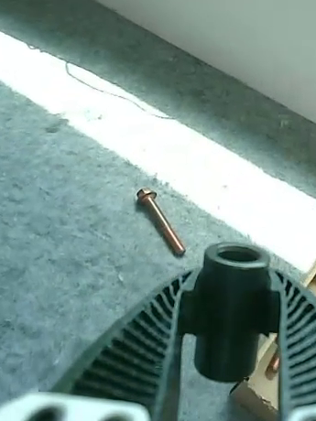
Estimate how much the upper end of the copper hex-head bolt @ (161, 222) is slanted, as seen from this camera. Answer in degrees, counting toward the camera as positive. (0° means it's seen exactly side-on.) -21
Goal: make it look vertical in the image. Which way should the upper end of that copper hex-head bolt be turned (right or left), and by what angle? turn it right by 32°
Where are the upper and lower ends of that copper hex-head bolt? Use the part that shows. (140, 188) and (182, 255)
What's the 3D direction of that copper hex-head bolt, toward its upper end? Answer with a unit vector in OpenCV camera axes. [-0.48, -0.79, 0.39]
